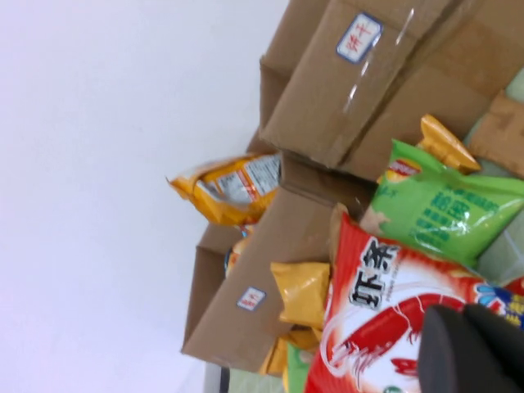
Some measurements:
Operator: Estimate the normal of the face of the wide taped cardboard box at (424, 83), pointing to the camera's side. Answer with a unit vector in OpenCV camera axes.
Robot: x=0.13, y=0.64, z=-0.76
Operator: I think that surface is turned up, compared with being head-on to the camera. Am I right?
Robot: Nope.
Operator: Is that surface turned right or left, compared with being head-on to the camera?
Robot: Right.
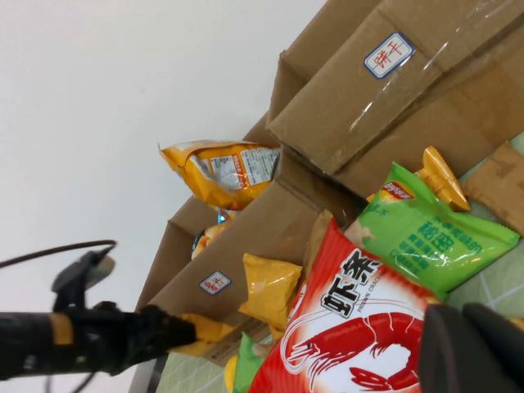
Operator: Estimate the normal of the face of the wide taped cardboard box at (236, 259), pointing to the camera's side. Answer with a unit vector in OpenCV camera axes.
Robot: x=-0.01, y=0.56, z=-0.83
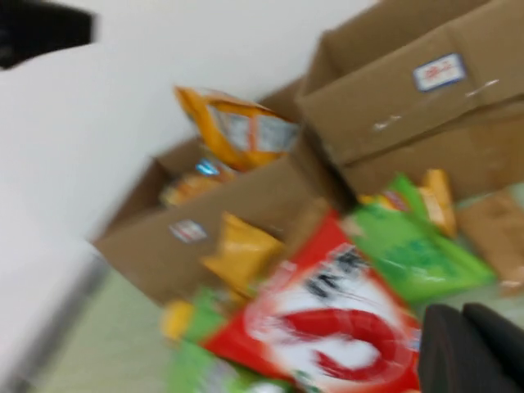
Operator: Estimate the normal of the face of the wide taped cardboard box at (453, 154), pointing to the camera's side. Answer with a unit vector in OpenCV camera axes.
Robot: x=-0.13, y=0.68, z=-0.72
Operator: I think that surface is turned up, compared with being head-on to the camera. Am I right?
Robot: Nope.
